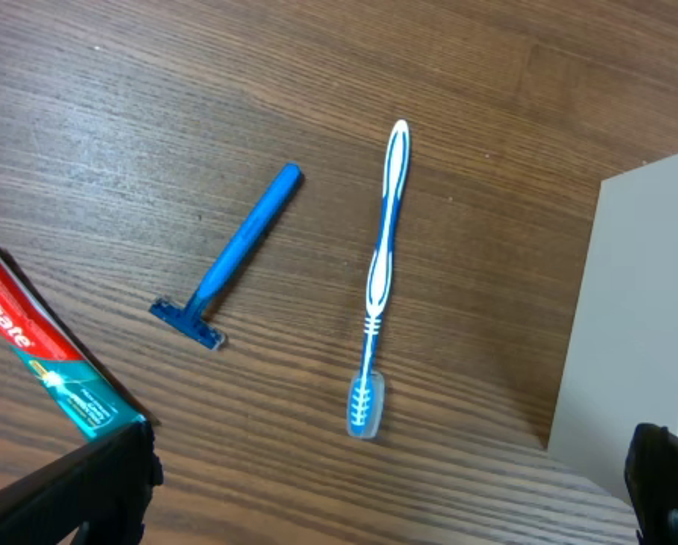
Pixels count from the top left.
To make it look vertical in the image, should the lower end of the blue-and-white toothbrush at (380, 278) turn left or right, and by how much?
Turn it 8° right.
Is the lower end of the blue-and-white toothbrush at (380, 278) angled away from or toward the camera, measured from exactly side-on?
Toward.
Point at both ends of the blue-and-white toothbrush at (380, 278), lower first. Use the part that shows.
(358, 438) and (402, 120)
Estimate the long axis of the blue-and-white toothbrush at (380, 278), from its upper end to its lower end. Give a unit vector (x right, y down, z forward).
x=-0.15, y=0.98, z=-0.16
